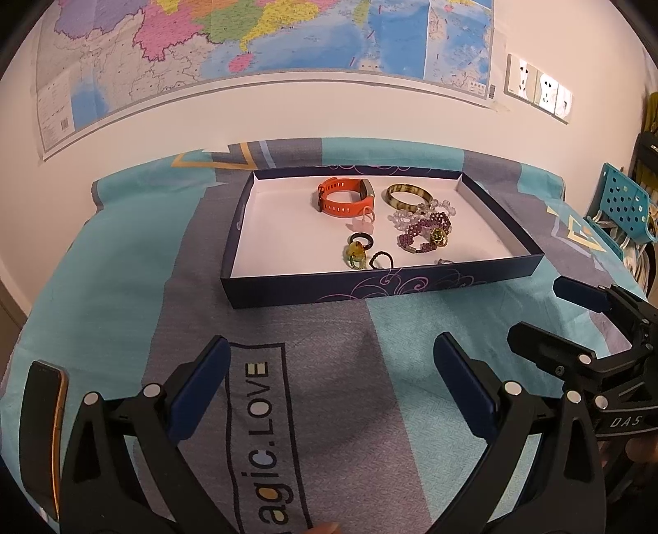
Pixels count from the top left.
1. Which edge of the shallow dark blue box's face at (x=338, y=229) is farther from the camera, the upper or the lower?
the upper edge
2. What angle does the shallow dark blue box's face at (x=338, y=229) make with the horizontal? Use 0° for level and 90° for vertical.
1 degree
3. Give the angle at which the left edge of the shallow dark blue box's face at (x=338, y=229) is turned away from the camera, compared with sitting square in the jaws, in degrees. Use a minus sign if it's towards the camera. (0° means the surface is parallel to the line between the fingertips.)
-1
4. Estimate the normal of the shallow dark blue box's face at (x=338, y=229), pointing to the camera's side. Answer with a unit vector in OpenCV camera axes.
x=0.03, y=-0.70, z=-0.71
